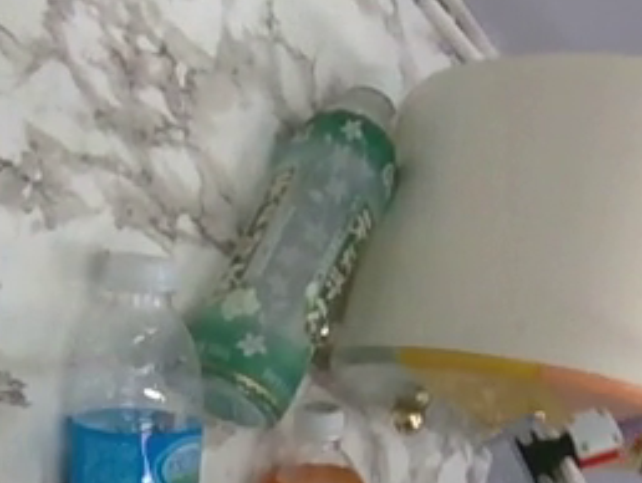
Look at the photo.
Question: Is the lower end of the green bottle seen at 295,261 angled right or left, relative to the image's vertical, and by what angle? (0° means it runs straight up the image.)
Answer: 25° left

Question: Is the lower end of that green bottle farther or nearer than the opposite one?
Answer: nearer

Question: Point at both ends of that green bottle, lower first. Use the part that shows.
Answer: 222,420 and 374,90

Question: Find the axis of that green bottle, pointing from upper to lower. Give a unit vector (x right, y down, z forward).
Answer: x=-0.36, y=0.79, z=-0.50

